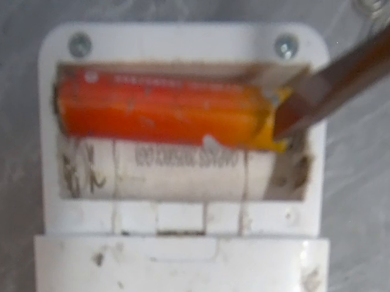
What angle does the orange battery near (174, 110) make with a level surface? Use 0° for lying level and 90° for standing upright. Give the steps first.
Ends: right (290, 120); left (55, 100)
Axis, left to right (right, down, forward): x=1.00, y=0.08, z=-0.02
Up: x=-0.10, y=-0.26, z=-0.96
Result: 6 deg
